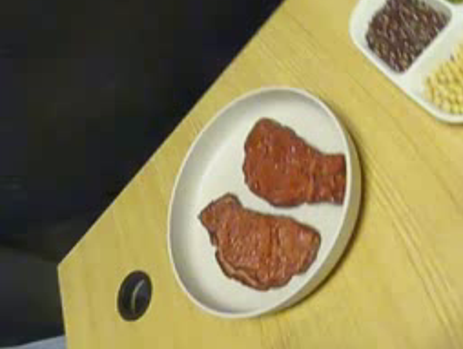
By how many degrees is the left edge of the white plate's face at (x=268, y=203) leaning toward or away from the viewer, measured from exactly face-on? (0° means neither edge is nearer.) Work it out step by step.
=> Normal (right, down, forward): (-0.74, -0.30, -0.60)
Result: 46° away
